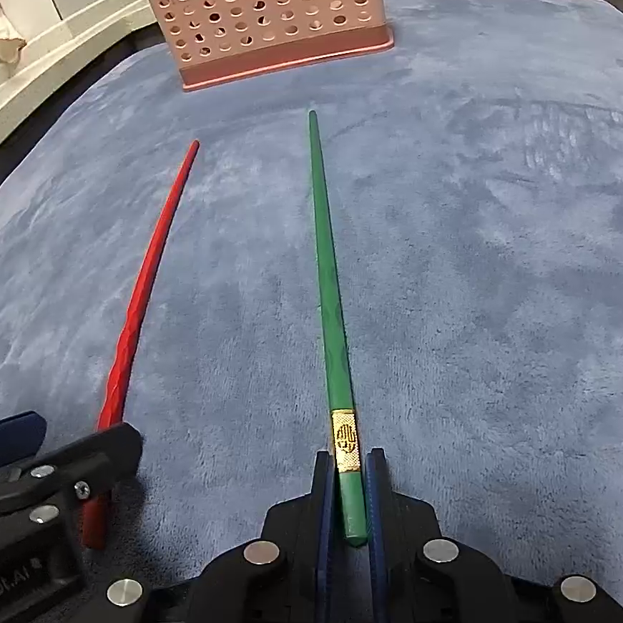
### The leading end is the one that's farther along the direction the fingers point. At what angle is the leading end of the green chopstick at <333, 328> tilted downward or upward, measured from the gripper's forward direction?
up by 42°

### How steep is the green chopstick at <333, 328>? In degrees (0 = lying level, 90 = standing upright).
1°

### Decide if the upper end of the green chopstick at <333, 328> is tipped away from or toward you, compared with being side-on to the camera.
away

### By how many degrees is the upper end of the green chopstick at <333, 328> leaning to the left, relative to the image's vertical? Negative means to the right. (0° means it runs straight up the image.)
6

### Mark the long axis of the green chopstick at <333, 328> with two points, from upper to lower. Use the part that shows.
<311, 110> and <357, 546>

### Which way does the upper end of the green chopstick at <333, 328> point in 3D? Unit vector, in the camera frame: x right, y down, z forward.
(-0.05, -0.77, 0.64)

